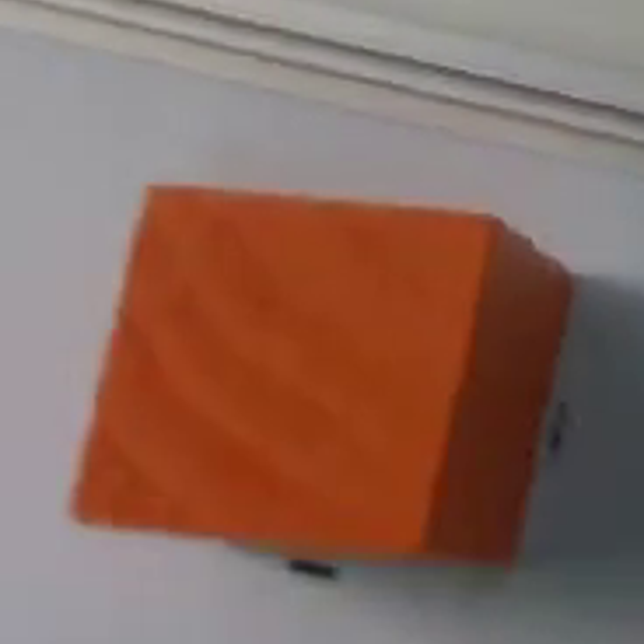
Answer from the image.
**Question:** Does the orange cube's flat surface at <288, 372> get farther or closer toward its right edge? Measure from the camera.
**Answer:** Closer.

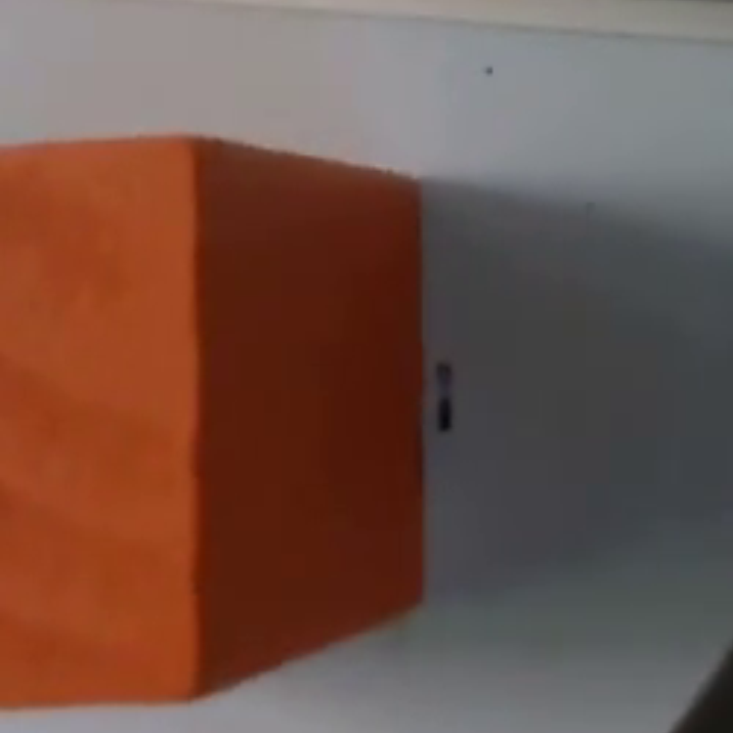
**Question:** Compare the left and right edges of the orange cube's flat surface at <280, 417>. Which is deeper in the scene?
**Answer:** Right.

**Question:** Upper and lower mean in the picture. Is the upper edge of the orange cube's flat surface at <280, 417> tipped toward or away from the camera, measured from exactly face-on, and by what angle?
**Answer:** 0 degrees.

